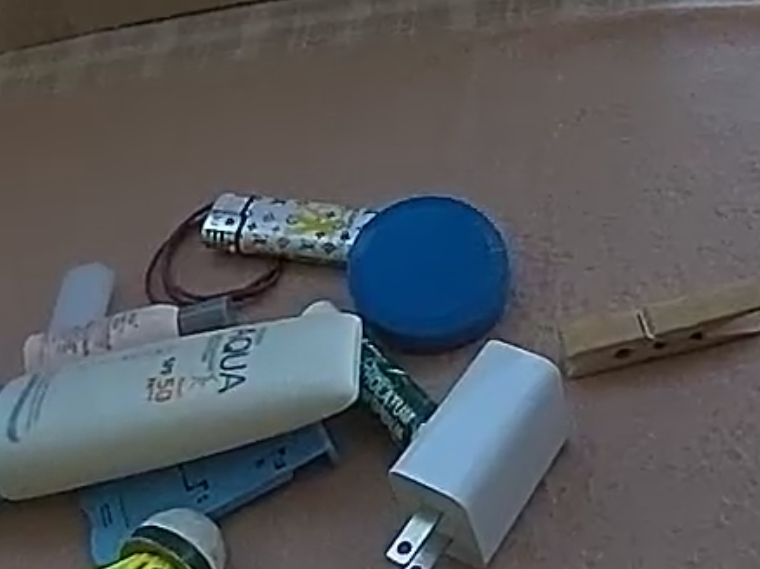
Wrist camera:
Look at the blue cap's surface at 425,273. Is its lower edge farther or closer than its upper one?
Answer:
Closer
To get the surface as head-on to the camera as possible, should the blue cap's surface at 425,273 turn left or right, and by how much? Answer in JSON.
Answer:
{"turn": "right", "degrees": 4}
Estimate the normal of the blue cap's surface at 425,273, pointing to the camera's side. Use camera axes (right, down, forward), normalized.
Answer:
(-0.10, -0.48, -0.87)
